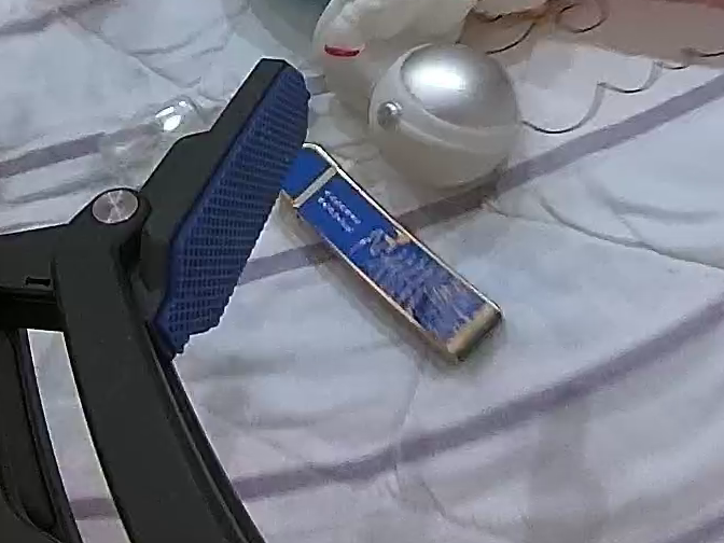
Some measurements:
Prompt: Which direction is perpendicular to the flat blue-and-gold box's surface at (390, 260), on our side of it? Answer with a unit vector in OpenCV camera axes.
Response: (-0.25, -0.20, -0.95)

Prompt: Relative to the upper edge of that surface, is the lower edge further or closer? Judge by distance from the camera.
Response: closer

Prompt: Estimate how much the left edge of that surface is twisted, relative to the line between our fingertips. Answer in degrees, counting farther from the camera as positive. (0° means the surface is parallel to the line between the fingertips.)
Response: 2

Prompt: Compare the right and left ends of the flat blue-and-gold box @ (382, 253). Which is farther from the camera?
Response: left

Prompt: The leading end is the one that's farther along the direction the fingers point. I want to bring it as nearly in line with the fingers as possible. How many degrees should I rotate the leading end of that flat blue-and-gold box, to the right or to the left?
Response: turn it right by 53 deg

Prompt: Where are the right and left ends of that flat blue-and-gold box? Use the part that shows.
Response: (481, 340) and (289, 159)

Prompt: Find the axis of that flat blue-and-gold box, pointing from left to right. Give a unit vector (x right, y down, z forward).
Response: (0.66, 0.68, -0.32)

